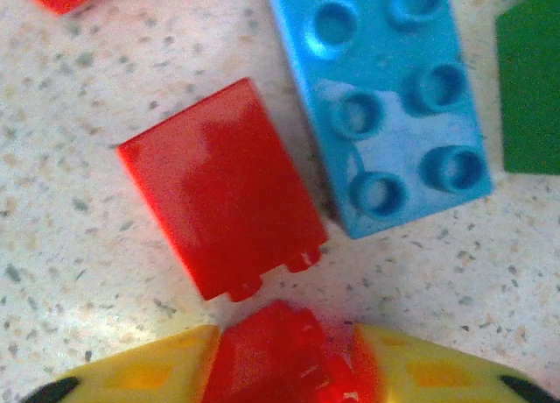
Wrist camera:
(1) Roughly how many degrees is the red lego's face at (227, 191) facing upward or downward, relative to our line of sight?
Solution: Downward by 5 degrees.
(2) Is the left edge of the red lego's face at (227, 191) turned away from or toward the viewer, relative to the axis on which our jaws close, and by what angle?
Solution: Toward the viewer by 2 degrees.
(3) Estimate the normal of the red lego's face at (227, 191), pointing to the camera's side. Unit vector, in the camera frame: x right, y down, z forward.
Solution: (0.01, 0.12, -0.99)
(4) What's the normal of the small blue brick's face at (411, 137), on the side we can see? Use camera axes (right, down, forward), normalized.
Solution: (-0.02, 0.15, -0.99)
